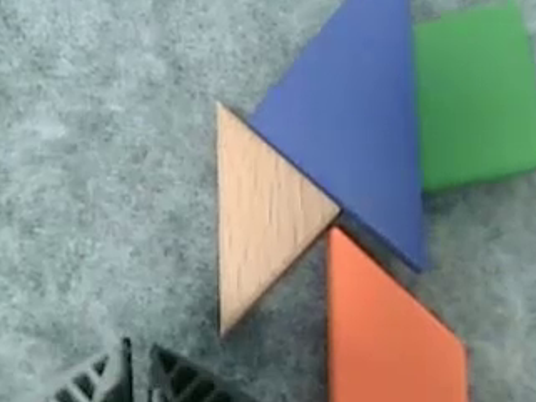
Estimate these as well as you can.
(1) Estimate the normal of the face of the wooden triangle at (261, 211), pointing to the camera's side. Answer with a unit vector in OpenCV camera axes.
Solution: [0.12, -0.23, -0.97]
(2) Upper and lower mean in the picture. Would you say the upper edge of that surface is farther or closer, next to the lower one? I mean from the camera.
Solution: Farther
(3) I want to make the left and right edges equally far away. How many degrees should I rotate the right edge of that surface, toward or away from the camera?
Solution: Turn it toward the camera by 6 deg
